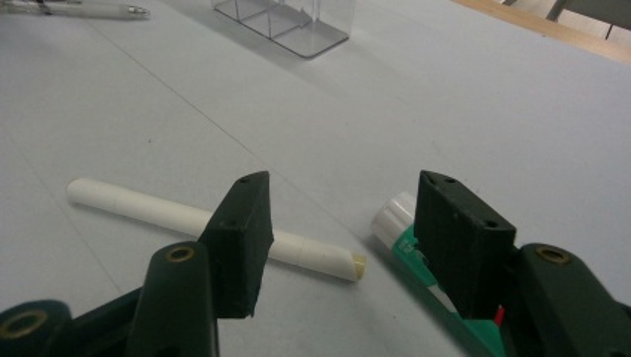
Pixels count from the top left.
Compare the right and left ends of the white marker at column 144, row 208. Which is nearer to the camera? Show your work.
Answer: Ends: right column 209, row 226; left column 67, row 186
Axis, left to right (right, down, forward): [0.96, 0.25, -0.09]
Result: Right.
